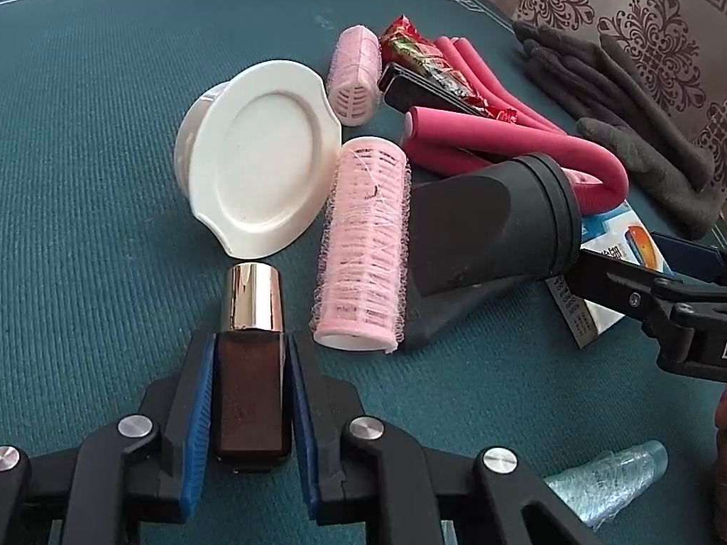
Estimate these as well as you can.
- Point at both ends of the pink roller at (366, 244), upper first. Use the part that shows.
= (373, 137) and (354, 350)
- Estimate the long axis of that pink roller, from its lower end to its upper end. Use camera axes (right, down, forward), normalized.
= x=0.09, y=-0.93, z=0.36
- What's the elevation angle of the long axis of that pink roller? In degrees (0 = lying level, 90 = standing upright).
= 15°
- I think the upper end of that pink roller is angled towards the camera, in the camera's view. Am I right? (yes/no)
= no
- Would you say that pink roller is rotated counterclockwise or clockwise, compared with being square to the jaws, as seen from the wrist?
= clockwise
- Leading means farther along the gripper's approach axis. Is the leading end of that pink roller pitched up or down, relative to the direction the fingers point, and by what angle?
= up by 50°
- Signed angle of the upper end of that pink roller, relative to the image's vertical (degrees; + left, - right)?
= -5
